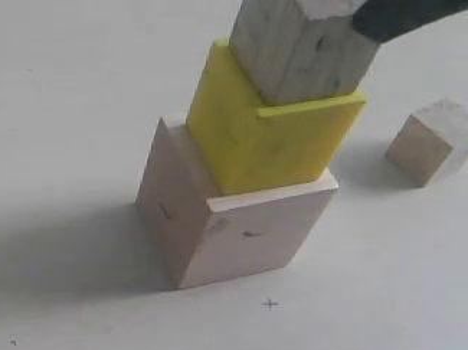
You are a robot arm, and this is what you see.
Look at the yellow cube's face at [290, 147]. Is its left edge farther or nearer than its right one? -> nearer
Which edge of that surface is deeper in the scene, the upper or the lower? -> the lower edge
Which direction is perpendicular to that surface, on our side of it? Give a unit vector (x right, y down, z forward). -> [0.39, 0.71, -0.58]
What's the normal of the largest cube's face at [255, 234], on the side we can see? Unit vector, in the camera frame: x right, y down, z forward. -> [0.42, 0.72, -0.55]
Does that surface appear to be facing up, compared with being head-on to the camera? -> nope
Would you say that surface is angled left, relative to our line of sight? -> nope
